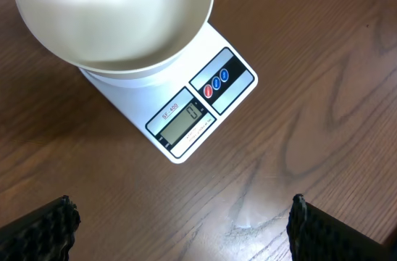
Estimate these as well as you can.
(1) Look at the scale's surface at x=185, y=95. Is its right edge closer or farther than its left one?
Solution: Farther.
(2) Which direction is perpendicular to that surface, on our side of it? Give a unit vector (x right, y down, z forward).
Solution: (0.23, -0.06, -0.97)
